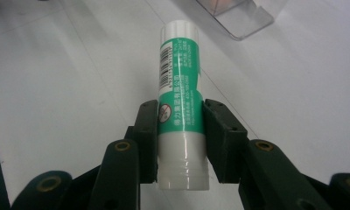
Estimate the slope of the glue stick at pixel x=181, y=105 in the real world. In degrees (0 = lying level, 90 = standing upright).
5 degrees
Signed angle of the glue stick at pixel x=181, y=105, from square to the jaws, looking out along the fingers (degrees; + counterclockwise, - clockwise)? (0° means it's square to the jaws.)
0
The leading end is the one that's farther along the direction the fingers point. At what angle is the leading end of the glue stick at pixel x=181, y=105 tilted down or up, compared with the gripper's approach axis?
up by 54 degrees
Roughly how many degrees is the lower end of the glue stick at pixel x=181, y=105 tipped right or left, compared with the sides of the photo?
right by 2 degrees
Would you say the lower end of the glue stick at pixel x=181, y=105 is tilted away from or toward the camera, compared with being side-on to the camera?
toward
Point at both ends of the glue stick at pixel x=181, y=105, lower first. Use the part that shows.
x=183, y=190 and x=178, y=20
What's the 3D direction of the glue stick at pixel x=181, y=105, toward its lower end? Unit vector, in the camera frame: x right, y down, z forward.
(0.02, 0.95, -0.30)
